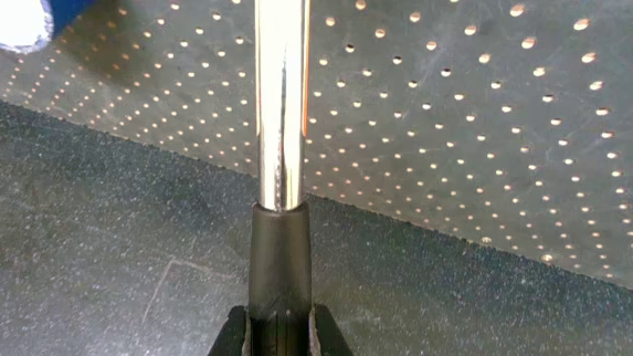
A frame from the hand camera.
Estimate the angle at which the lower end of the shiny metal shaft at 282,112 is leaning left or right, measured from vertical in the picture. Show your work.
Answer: Ends: lower 279,210; upper 284,0
Result: left by 1°
